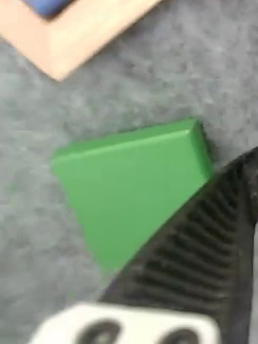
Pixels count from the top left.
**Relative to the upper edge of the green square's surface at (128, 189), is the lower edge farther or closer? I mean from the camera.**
Farther

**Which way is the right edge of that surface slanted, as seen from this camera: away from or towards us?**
Towards

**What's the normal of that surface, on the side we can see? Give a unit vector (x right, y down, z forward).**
(-0.23, 0.51, -0.83)

